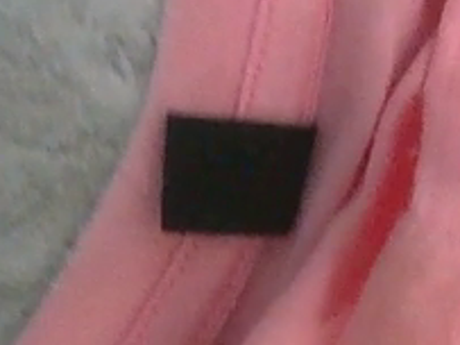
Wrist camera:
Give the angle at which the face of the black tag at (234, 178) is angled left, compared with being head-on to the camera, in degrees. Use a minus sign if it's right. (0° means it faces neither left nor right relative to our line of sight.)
-15
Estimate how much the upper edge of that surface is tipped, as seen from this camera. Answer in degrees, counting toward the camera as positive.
4
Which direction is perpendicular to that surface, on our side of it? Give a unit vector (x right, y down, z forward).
x=0.26, y=0.07, z=-0.96
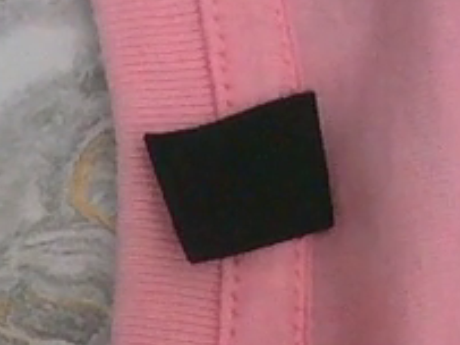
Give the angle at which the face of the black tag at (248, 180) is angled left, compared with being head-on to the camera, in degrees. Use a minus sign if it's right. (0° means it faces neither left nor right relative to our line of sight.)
-12
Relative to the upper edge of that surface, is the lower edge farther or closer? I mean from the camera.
closer
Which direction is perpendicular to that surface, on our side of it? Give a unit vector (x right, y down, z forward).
x=0.19, y=-0.26, z=-0.95
